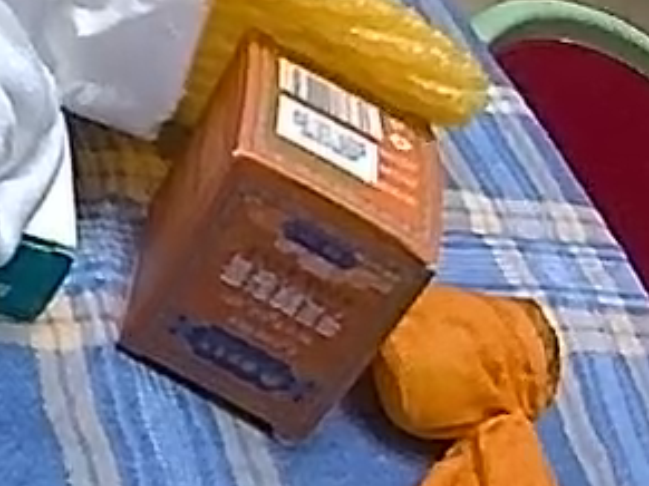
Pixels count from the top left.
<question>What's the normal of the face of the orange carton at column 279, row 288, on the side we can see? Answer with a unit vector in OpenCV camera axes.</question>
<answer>(0.00, 0.58, -0.81)</answer>
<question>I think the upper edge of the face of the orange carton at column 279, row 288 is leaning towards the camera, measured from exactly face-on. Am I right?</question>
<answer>Yes</answer>
